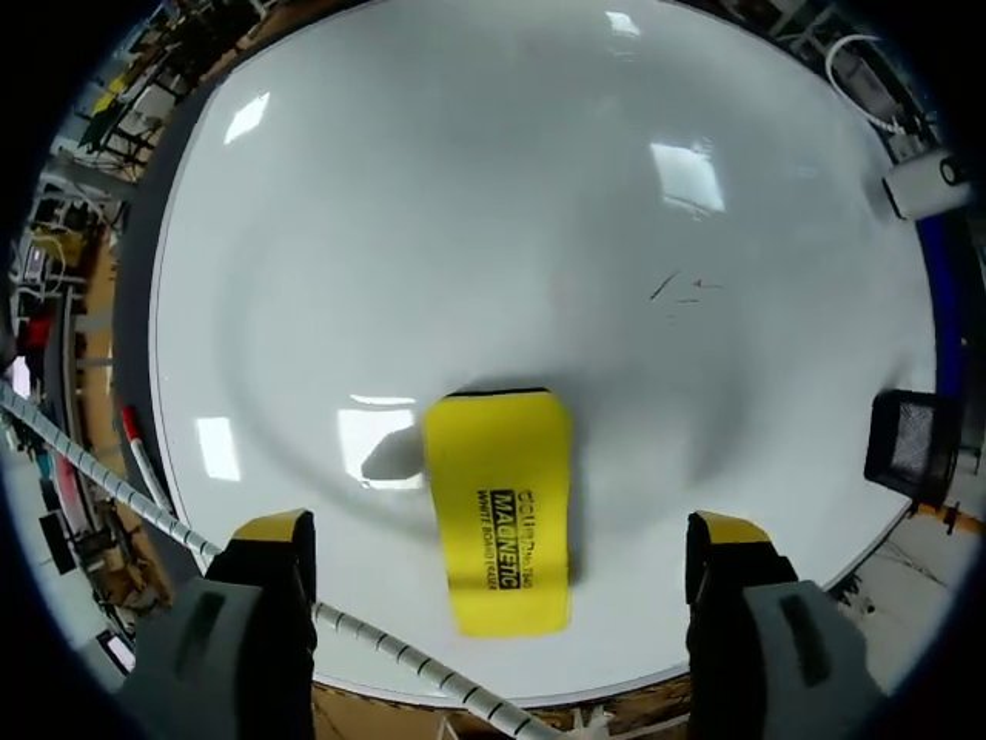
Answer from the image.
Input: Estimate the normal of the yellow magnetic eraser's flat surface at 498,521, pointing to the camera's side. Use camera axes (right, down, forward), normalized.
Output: (-0.09, 0.03, -1.00)
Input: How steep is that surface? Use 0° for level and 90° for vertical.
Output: 2°
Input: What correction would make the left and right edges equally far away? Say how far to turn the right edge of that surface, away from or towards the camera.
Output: turn it 5° away from the camera
